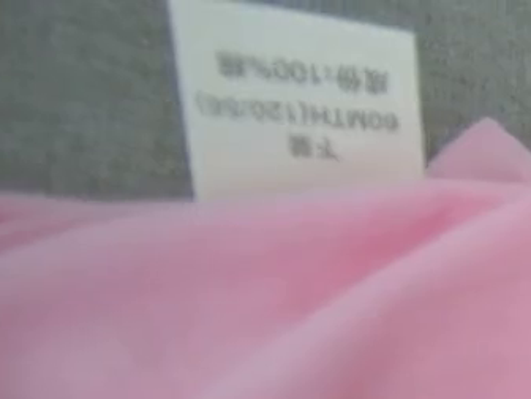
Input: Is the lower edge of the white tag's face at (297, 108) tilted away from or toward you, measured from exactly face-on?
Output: Toward
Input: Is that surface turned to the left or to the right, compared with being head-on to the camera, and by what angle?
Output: 5 deg right
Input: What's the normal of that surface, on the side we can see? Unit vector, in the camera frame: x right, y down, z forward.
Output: x=0.02, y=-0.44, z=-0.90
